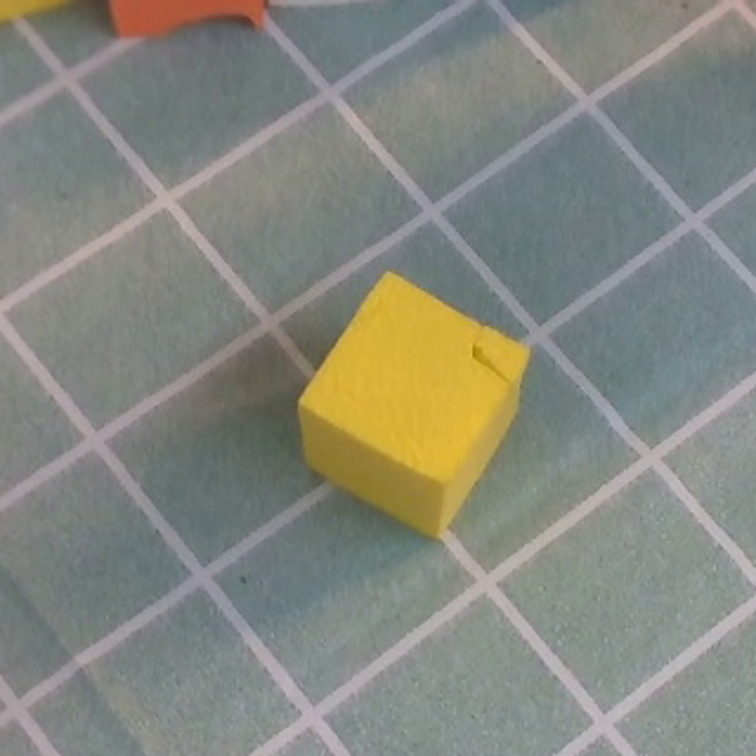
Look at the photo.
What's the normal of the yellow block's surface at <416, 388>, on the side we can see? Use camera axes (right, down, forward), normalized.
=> (-0.02, -0.40, -0.92)
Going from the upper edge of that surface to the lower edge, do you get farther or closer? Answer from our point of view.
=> closer
